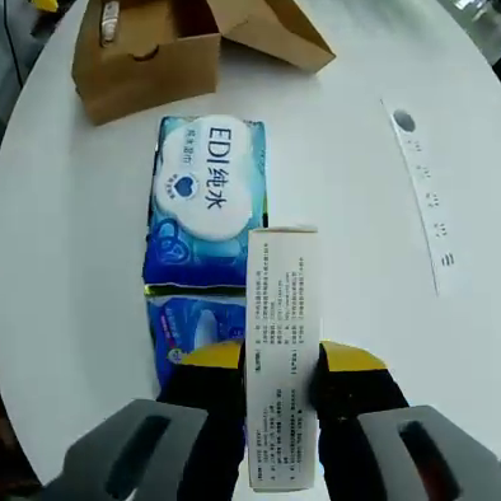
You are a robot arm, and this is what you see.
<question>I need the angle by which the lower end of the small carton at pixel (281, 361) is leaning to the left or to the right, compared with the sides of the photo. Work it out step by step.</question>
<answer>Ends: lower (279, 491); upper (284, 227)
Result: 1 deg to the left.</answer>
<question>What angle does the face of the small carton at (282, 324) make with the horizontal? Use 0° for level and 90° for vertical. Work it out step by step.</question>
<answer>Normal (right, down, forward): (-0.08, -0.21, -0.97)
Up: (0.12, -0.16, -0.98)
Result: 12 deg.</answer>
